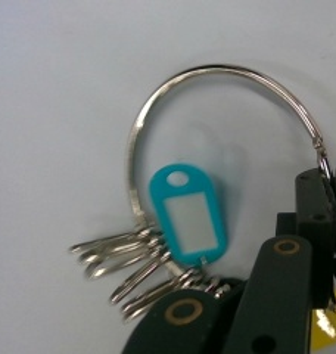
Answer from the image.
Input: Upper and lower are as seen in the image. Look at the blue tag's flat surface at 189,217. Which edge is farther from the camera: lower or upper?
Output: the lower edge
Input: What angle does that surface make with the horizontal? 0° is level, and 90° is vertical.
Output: 6 degrees
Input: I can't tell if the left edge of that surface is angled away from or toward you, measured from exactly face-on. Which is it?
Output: away from me
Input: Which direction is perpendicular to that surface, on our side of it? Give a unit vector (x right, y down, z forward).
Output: x=-0.42, y=0.17, z=-0.89
